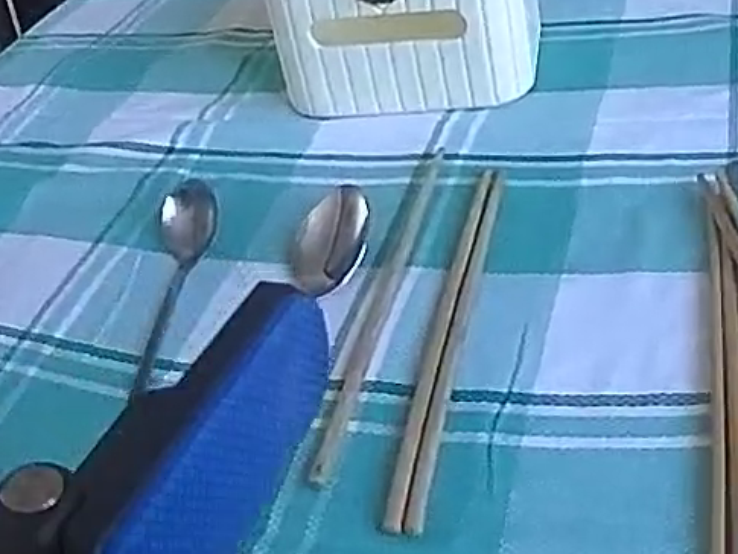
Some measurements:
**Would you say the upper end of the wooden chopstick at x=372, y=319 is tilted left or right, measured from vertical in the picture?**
right

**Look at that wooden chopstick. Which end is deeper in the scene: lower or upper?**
the upper end

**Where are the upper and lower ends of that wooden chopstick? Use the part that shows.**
x=435, y=151 and x=315, y=486

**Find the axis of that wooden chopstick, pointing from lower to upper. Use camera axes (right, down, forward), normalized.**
[0.27, -0.66, 0.70]

